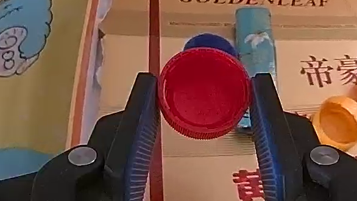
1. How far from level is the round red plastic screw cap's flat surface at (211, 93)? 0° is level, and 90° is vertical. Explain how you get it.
Normal (right, down, forward): x=-0.09, y=-0.15, z=-0.98
Up: x=0.08, y=-0.54, z=-0.84
Result: 26°.
